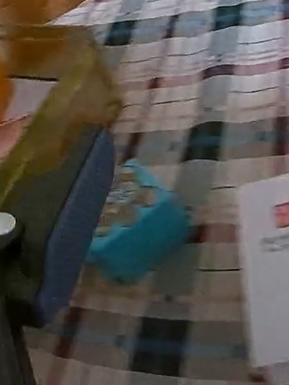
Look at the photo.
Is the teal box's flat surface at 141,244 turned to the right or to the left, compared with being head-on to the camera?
to the right
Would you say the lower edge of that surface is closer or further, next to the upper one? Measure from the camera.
further
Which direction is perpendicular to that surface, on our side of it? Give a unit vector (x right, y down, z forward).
[0.48, 0.53, -0.70]
